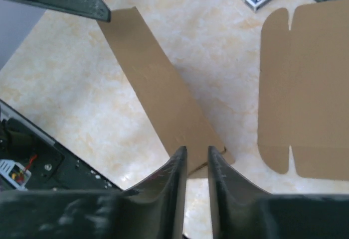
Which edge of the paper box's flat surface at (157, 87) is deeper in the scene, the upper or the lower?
The upper edge.
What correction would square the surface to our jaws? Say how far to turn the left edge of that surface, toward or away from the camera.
Turn it away from the camera by 10 degrees.
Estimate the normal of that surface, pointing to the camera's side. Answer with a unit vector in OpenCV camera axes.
x=0.07, y=-0.48, z=-0.88
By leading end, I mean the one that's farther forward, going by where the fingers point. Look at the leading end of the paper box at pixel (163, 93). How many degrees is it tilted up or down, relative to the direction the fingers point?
Up by 18 degrees.
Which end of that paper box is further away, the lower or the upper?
The upper end.
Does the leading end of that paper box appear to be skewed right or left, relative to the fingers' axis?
Left.
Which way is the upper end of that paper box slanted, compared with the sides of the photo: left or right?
Left.
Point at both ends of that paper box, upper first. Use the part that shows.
(112, 11) and (206, 164)
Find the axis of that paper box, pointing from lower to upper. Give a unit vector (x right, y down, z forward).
x=-0.48, y=-0.79, z=0.39
